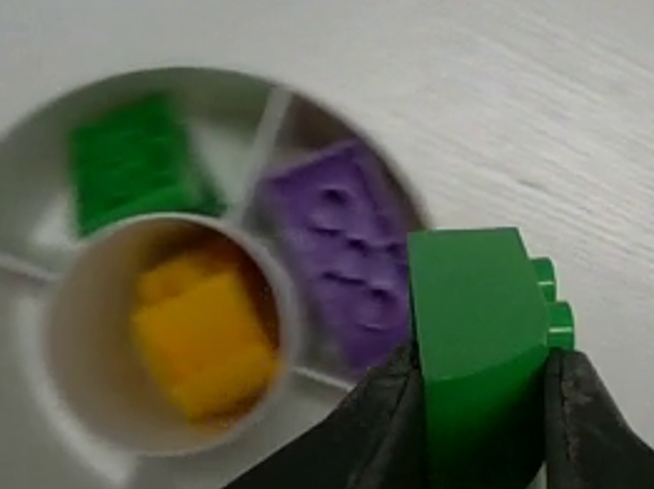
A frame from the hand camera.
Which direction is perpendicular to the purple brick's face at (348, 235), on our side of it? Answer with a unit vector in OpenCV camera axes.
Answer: (-0.04, -0.02, -1.00)
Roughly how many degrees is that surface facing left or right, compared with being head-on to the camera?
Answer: 1° left
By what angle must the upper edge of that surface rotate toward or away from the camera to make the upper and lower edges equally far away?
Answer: turn it 1° toward the camera
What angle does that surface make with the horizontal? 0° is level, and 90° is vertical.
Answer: 2°
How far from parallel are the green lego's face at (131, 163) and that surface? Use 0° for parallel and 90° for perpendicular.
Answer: 32°
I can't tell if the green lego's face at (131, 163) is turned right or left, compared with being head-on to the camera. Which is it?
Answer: left
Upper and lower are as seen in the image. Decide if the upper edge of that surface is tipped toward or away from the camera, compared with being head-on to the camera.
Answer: away
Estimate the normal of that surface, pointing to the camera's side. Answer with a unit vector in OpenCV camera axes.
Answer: (-0.27, -0.48, -0.83)
